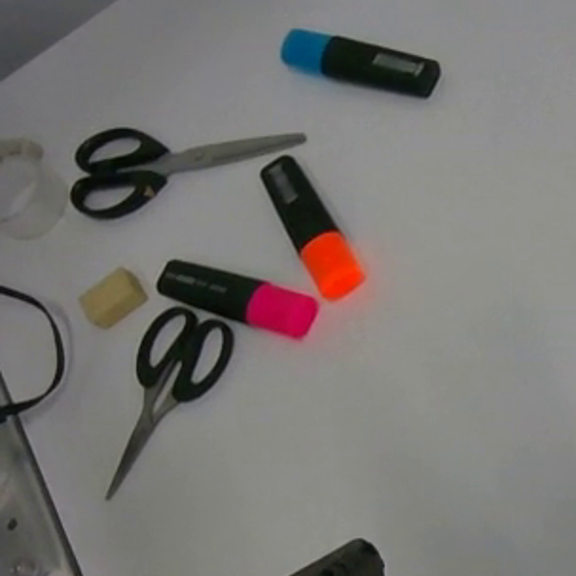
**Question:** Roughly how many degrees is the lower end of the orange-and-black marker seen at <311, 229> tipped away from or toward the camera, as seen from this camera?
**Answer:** 44 deg toward

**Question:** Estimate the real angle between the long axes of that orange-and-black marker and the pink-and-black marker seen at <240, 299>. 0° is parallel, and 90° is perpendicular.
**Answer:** 37 deg

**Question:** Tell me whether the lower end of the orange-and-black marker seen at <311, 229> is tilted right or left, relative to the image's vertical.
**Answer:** Right

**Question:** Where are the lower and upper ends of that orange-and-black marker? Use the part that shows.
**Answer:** <348, 293> and <272, 160>

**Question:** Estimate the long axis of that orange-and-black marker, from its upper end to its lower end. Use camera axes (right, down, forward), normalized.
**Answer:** [0.33, 0.68, -0.65]

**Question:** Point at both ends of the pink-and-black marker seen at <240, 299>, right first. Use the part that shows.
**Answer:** <315, 321> and <160, 274>

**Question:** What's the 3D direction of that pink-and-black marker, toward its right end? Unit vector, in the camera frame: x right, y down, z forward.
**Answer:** [0.74, 0.21, -0.64]

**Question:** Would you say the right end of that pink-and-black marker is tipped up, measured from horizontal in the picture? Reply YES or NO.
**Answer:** NO

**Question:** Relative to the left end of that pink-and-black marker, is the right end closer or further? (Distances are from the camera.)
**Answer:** Closer

